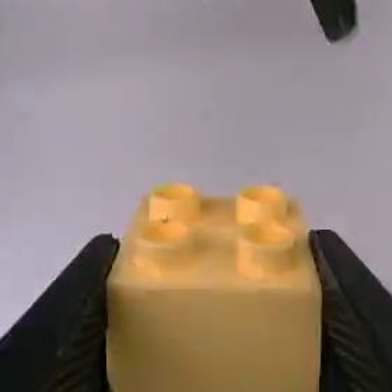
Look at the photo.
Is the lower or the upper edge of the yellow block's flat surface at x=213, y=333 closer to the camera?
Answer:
the upper edge
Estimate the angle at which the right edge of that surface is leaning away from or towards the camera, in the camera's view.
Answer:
3° towards the camera
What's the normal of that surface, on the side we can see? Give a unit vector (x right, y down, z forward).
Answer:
x=-0.07, y=0.40, z=-0.91
